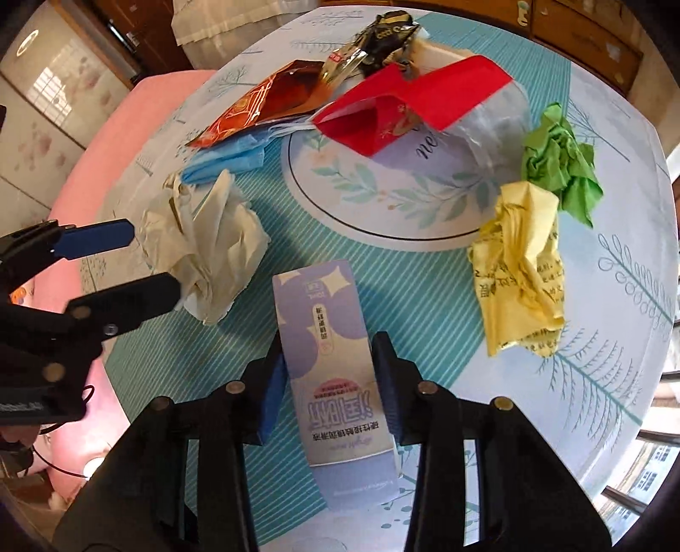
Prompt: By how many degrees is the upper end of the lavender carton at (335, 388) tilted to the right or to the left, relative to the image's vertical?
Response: 11° to the left.

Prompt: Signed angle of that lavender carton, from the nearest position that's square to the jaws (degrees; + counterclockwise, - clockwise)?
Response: 13

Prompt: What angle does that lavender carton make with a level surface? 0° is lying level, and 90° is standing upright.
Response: 2°.

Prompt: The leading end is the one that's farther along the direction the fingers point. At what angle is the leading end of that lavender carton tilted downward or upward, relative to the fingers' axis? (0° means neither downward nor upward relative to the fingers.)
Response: 51° upward.

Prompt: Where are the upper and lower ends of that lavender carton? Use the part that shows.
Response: (312, 264) and (360, 507)

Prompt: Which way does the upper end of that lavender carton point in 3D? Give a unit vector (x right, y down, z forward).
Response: [-0.19, -0.91, 0.36]

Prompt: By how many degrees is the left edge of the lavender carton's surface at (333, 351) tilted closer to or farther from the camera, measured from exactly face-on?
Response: 7° farther from the camera.

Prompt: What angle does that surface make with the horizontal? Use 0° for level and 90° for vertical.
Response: 10°.

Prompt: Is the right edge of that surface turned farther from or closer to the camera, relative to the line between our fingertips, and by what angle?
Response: 8° closer to the camera.

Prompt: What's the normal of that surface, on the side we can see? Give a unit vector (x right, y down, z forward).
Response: [-0.10, -0.39, -0.91]

